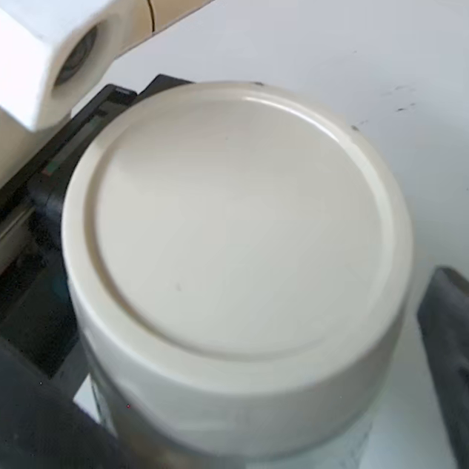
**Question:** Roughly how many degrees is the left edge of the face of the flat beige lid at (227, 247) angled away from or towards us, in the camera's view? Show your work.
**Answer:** Normal (right, down, forward): x=0.06, y=-0.49, z=-0.87
Result: 3 deg towards

